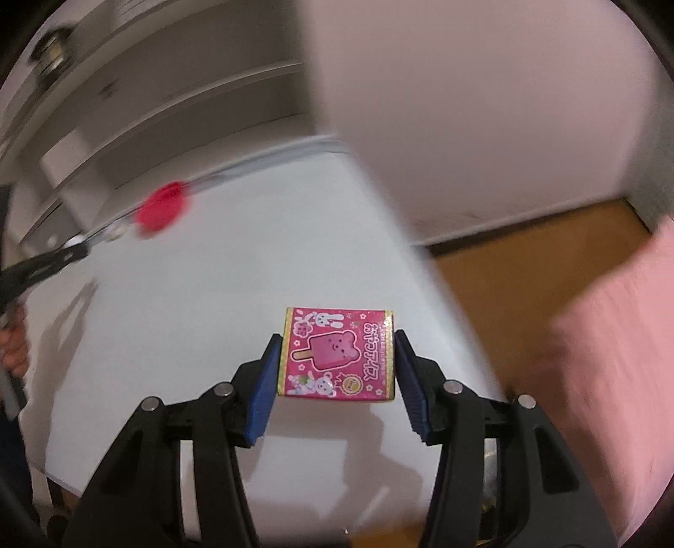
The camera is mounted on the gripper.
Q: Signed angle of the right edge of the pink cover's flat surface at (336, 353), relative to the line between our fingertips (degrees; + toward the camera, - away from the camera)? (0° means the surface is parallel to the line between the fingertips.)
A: 3
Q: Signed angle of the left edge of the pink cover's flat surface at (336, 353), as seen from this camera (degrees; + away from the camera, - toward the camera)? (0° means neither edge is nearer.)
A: 3
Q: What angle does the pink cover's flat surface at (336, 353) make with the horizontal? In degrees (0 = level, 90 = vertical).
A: 4 degrees
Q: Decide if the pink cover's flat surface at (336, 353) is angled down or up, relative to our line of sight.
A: up
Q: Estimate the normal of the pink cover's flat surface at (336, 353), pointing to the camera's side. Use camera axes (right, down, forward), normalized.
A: x=-0.05, y=-0.56, z=-0.83
